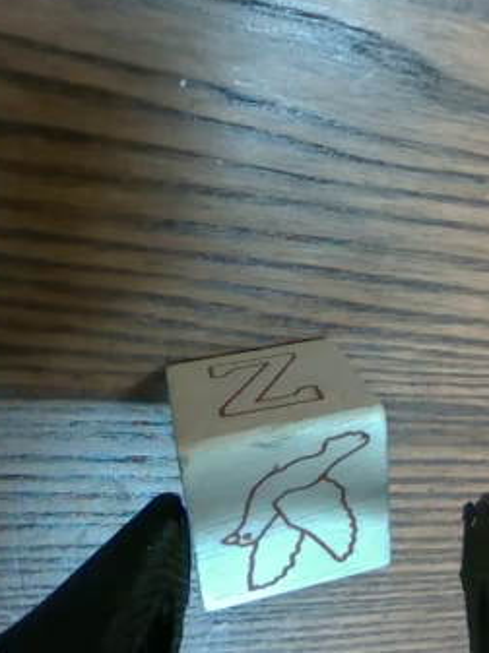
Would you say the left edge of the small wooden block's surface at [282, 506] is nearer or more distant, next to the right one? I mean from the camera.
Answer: Nearer.
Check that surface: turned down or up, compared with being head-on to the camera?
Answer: Down.
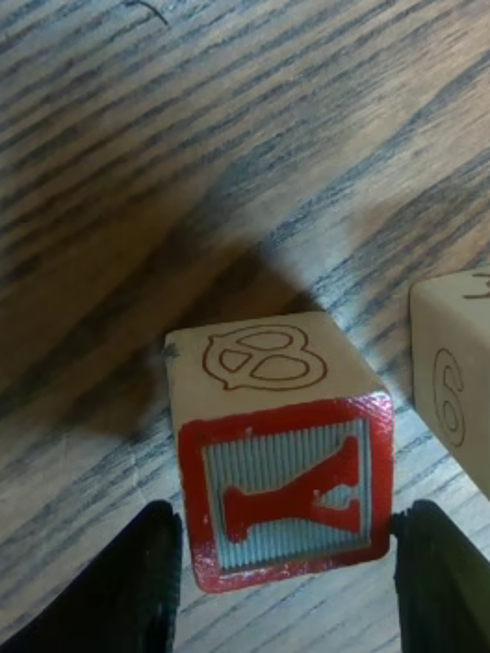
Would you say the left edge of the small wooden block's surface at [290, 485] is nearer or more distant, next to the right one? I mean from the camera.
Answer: Nearer.
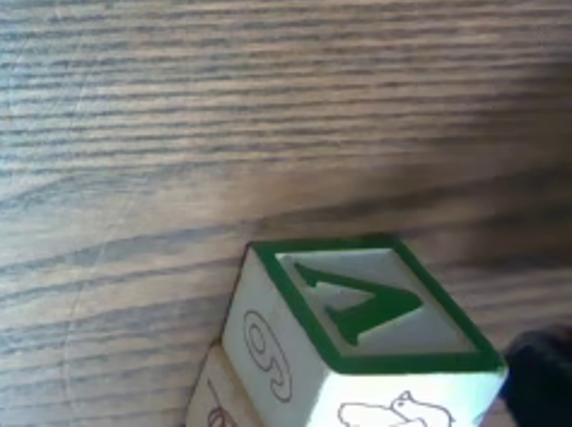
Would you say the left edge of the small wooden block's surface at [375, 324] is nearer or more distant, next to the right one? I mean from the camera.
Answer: Nearer.
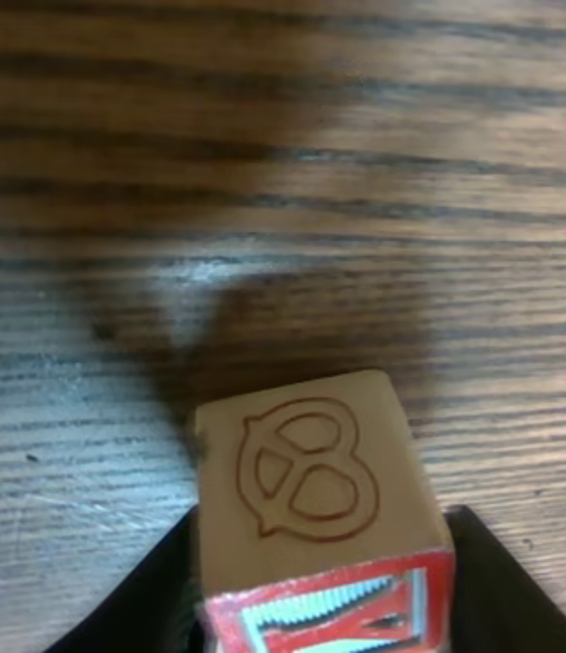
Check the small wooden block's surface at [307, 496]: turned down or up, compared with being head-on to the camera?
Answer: Up.
